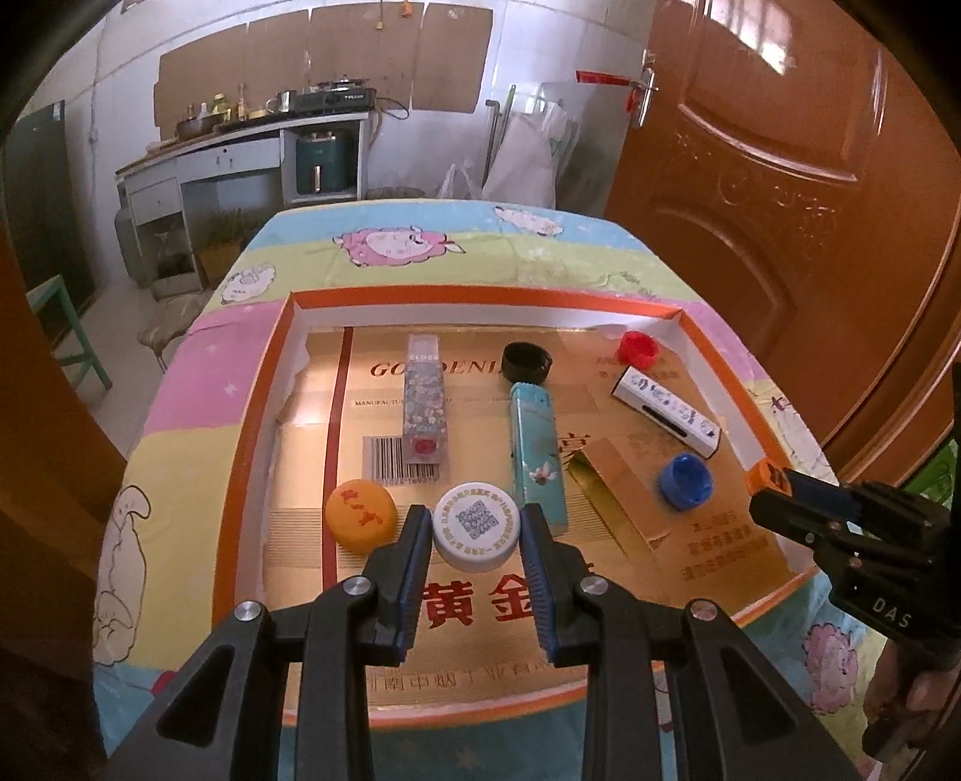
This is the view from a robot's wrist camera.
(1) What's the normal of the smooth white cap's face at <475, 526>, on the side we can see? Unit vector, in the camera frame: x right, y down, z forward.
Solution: x=0.02, y=-0.70, z=-0.72
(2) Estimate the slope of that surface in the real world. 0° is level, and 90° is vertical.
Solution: 7 degrees.
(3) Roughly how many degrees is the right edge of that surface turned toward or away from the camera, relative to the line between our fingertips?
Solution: 0 degrees.
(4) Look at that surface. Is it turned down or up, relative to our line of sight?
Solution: Up.
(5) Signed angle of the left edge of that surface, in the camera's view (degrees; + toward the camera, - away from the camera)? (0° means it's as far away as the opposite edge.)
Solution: 1
